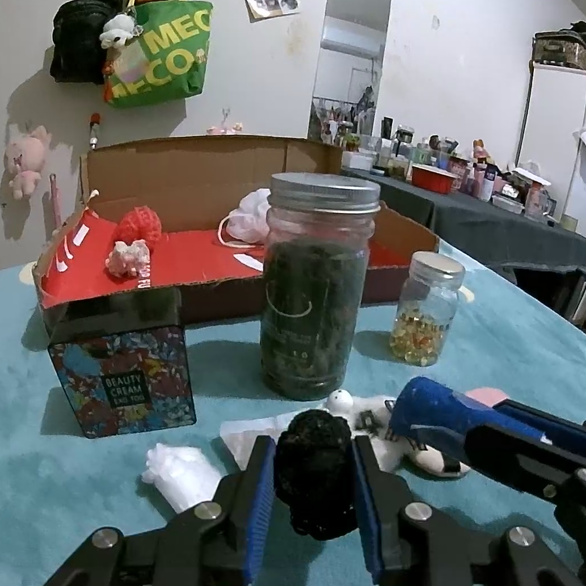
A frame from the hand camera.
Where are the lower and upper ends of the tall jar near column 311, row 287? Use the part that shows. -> column 303, row 401 and column 319, row 173
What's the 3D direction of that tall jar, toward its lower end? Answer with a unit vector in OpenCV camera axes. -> x=-0.04, y=0.91, z=0.42
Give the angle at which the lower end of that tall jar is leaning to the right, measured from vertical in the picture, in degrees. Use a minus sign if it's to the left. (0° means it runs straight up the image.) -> -4
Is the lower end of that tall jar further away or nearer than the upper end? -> Further away
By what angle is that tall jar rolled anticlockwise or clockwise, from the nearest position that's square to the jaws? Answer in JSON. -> {"direction": "clockwise", "degrees": 3}
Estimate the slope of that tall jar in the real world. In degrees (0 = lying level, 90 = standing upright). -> 87°
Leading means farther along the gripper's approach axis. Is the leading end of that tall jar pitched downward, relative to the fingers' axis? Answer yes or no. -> Yes
